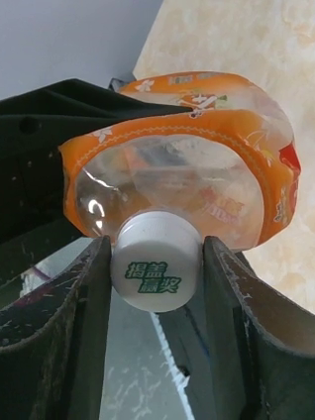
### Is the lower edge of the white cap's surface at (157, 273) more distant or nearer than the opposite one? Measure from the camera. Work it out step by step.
Normal (right, down, forward): (-0.02, 0.35, -0.94)
Result: More distant

